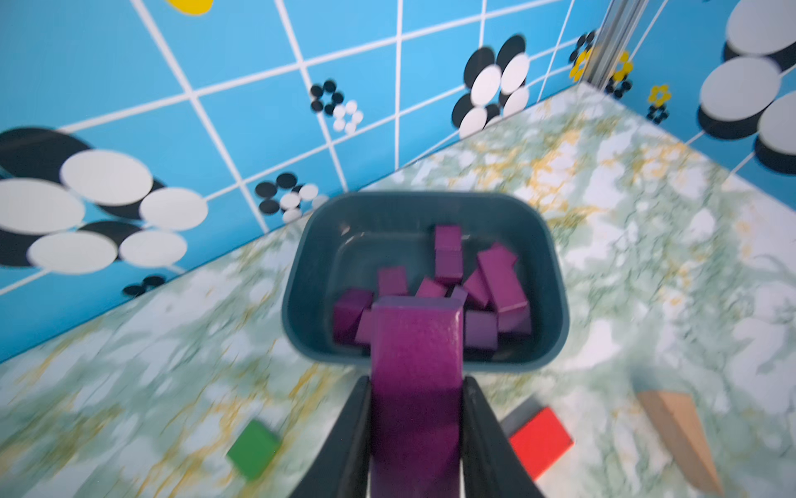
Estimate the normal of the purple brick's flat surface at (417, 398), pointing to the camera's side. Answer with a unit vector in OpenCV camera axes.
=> x=-0.11, y=0.03, z=-0.99
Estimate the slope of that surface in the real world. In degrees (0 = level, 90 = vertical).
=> 32°
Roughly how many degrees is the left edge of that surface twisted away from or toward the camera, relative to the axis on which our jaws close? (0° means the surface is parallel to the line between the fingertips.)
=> Away by 4°
